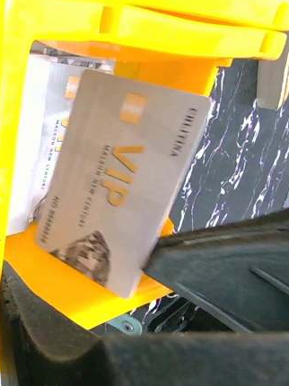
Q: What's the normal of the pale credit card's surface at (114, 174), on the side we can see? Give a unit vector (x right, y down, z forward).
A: [-0.51, -0.02, -0.86]
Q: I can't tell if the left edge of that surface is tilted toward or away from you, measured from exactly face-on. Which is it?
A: Away
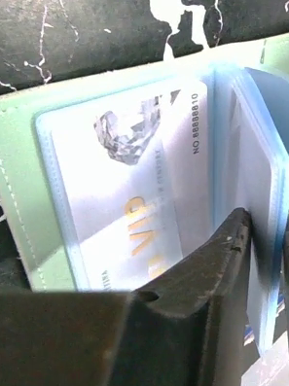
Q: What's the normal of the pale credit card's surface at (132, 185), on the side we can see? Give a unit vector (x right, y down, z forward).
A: [0.52, 0.47, -0.71]
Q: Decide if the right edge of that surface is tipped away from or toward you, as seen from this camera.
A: Away
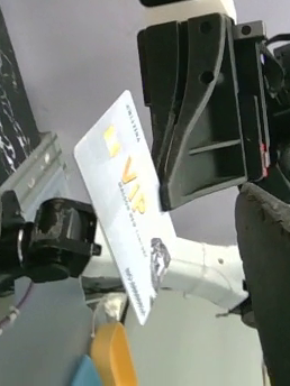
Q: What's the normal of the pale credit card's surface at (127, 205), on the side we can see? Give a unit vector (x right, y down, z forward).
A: [0.90, -0.02, -0.44]
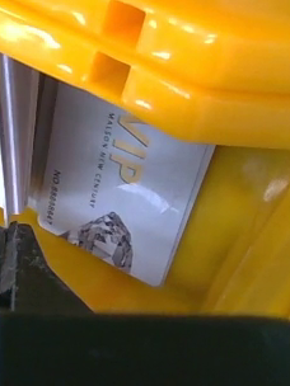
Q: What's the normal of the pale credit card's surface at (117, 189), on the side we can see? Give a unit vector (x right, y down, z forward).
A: [-0.38, 0.46, -0.80]
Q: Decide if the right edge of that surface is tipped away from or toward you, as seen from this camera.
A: Toward
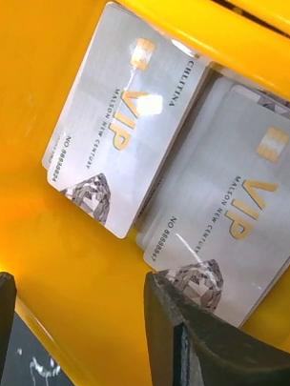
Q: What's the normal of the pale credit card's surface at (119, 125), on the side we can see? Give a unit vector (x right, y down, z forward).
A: [-0.46, 0.15, -0.87]
